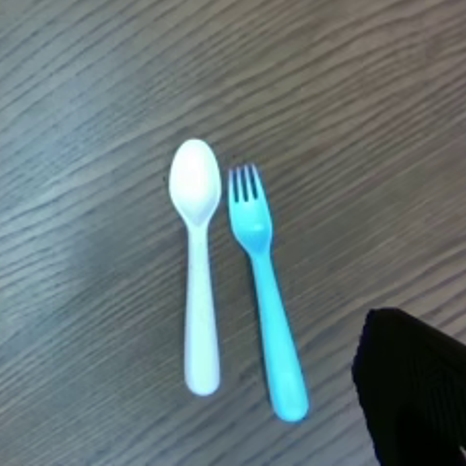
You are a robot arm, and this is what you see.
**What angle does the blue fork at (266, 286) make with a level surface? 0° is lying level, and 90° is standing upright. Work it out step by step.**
Ends: upper (240, 166); lower (294, 420)
Axis, lower to upper (right, down, forward): (-0.18, -0.98, -0.04)
Up: (0.18, 0.06, -0.98)
Result: 3°

